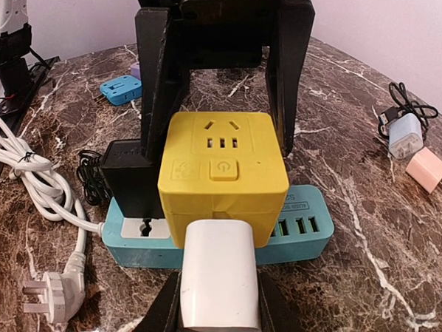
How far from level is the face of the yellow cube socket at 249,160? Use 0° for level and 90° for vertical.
4 degrees
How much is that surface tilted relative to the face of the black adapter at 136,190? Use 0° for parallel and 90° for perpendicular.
83 degrees
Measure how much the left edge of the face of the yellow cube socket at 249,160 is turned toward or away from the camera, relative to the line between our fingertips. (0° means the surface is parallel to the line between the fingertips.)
2 degrees toward the camera
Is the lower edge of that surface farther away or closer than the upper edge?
closer
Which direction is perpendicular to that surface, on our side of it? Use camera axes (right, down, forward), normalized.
x=0.03, y=-0.67, z=-0.75
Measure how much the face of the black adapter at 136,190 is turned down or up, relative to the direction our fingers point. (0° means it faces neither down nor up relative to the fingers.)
14 degrees down
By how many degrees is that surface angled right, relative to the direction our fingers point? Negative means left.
2
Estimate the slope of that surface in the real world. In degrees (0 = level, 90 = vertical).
88 degrees
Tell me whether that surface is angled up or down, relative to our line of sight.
down
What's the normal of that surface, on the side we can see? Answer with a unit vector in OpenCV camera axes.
x=0.04, y=0.66, z=-0.75
